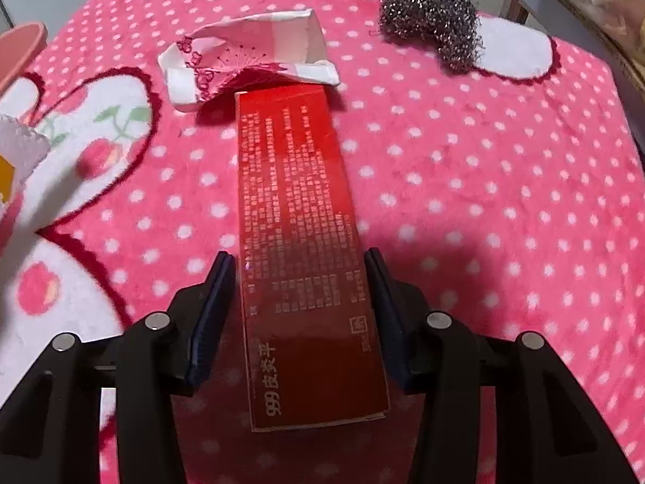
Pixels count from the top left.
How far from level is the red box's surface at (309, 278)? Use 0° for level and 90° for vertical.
3 deg
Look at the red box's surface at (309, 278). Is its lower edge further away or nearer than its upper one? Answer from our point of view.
nearer
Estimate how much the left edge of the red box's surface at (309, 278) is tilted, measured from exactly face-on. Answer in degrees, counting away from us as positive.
4
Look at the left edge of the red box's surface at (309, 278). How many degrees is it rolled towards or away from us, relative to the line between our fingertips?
away from us by 6 deg
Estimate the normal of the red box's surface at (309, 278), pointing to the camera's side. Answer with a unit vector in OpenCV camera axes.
x=-0.03, y=-0.37, z=-0.93
